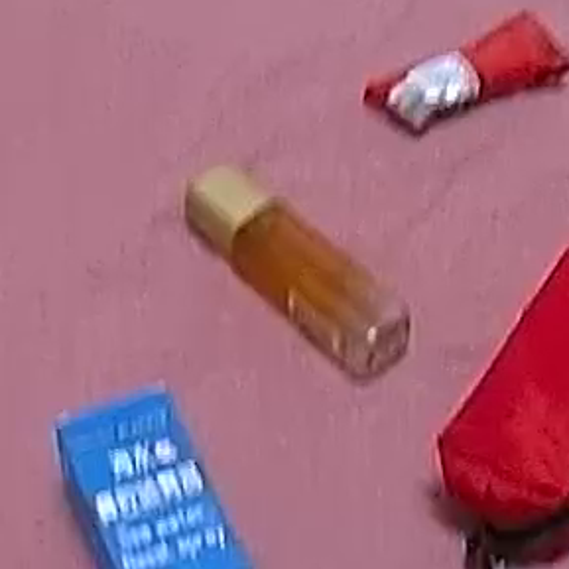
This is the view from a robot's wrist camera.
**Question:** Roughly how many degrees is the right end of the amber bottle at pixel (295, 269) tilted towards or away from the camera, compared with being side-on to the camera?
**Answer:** towards by 26°

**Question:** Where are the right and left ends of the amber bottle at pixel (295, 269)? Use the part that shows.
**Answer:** (398, 361) and (193, 177)

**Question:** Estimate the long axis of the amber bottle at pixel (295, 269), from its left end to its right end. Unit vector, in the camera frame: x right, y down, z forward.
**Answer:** (0.67, 0.61, -0.43)

